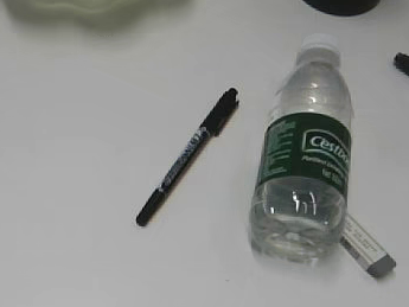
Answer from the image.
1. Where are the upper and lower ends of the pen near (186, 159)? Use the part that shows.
(236, 90) and (137, 224)
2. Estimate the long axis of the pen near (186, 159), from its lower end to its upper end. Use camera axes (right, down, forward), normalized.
(0.48, -0.66, 0.57)
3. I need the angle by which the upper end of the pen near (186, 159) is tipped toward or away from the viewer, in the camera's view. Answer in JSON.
{"direction": "away", "degrees": 34}
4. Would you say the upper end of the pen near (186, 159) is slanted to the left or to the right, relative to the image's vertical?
Right
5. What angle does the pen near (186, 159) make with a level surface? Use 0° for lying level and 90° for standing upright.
1°
